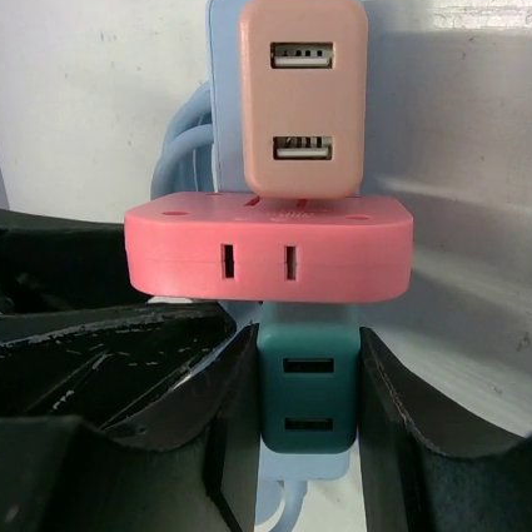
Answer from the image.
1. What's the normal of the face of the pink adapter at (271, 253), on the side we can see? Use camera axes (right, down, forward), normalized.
x=-0.04, y=0.23, z=-0.97
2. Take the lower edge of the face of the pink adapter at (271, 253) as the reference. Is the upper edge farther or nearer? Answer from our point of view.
nearer
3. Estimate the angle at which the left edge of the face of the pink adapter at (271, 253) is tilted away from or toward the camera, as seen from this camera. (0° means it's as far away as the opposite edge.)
away by 2°
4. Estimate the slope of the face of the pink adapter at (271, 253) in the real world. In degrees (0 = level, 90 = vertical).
51°
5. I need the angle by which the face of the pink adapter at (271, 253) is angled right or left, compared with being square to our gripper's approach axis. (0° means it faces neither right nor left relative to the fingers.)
right by 4°
